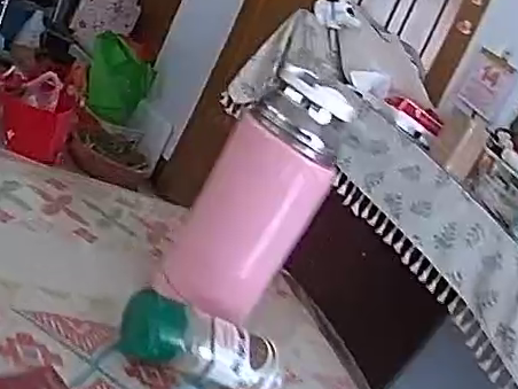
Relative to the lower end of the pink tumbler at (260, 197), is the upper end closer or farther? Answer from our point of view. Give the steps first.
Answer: Ends: upper (325, 79); lower (187, 313)
Axis, lower to upper (right, down, forward): x=0.54, y=-0.83, z=-0.18
Result: Closer.
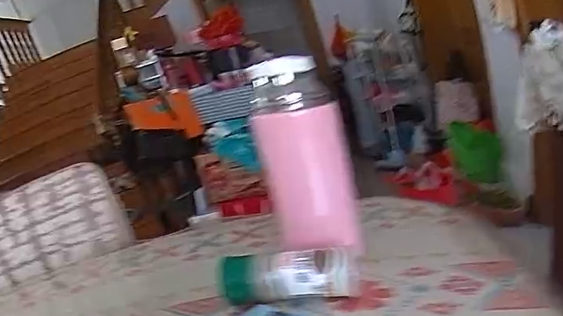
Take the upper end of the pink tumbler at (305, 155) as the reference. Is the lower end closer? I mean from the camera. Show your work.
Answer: Ends: lower (321, 256); upper (284, 56)
Axis, upper to lower (right, down, forward): x=0.15, y=0.98, z=0.14
Result: No.
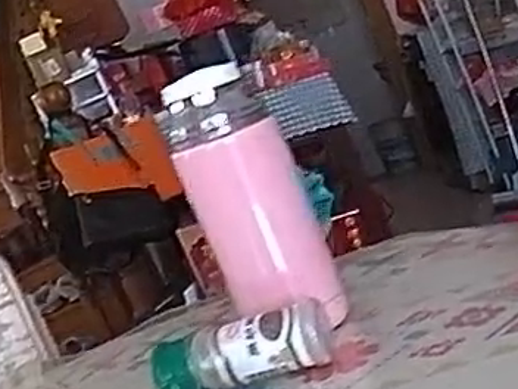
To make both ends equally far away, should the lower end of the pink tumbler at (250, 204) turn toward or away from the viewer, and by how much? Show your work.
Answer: Ends: lower (307, 336); upper (190, 74)
Axis, upper to lower (right, down, forward): x=0.38, y=0.92, z=0.09
Result: Turn it 5 deg toward the viewer.
